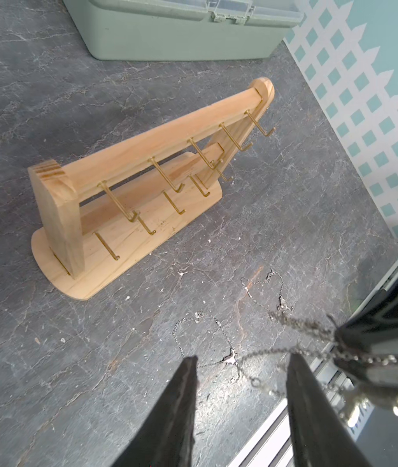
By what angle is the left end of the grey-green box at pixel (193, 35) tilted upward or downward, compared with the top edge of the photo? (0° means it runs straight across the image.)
1° downward

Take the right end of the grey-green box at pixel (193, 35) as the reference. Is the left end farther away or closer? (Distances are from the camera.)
closer

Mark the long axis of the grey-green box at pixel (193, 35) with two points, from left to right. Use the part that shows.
(74, 37) and (300, 34)

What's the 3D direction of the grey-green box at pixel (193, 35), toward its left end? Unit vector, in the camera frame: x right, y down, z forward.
[-0.83, 0.39, -0.40]

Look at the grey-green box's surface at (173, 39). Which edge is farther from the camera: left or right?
the right edge

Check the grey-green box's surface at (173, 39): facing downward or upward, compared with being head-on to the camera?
downward

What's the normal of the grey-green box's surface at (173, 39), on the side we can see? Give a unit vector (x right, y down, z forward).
[0.41, 0.91, 0.03]

